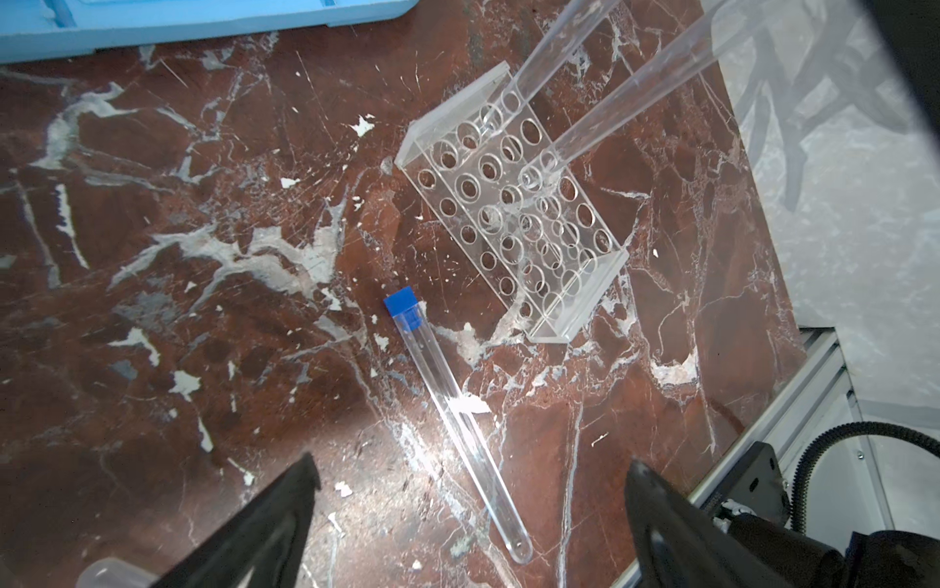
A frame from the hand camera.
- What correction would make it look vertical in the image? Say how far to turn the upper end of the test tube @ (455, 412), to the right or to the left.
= Turn it right by 25 degrees
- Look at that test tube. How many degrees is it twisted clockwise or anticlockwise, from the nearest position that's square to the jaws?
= Anticlockwise by 27 degrees
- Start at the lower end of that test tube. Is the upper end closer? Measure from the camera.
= Yes
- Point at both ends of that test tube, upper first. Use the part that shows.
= (397, 291) and (527, 563)
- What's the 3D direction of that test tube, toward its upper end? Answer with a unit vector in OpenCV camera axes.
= x=-0.43, y=-0.89, z=-0.13
